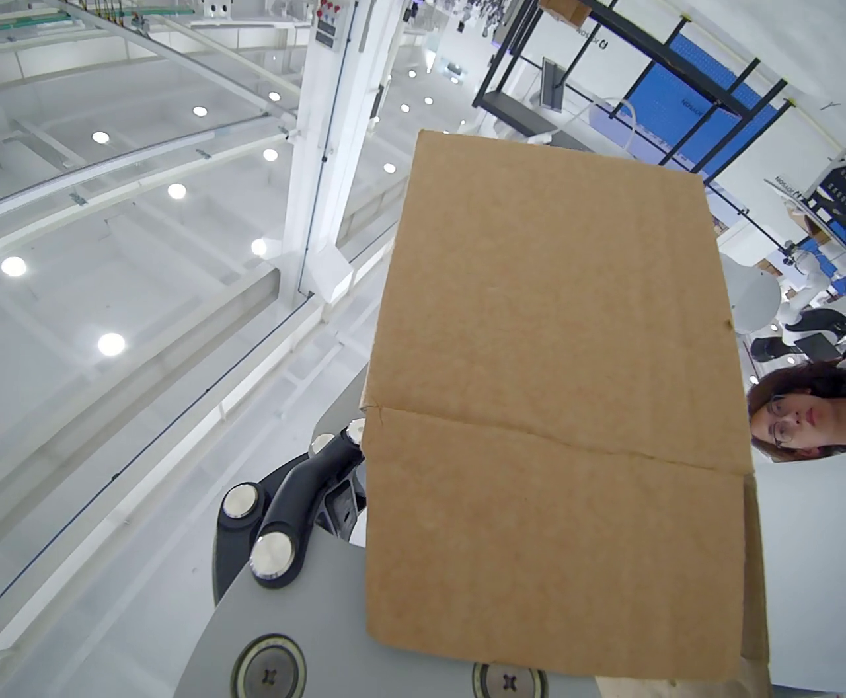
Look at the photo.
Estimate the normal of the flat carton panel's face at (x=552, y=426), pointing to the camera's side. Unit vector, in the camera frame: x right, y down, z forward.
x=0.04, y=-0.33, z=-0.94
